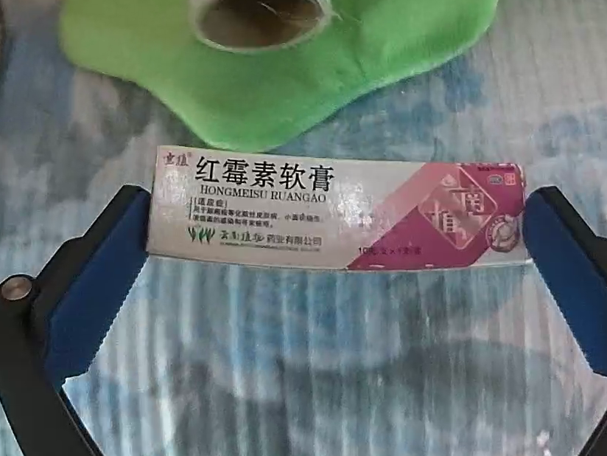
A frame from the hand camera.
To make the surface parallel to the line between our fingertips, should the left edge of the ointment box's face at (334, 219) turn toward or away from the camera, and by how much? Turn it 7 degrees away from the camera.
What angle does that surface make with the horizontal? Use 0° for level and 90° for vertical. 10 degrees.
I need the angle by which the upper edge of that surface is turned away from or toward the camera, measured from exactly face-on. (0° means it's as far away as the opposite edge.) 2 degrees away.
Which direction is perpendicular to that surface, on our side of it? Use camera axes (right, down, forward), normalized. [0.04, -0.01, -1.00]
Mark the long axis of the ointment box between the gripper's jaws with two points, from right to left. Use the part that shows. (528, 219) and (151, 196)
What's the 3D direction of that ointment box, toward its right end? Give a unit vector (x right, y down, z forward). [1.00, 0.07, 0.04]
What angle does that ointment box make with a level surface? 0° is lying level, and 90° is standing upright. 9 degrees.
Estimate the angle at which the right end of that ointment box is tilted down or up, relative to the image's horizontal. 3 degrees down.
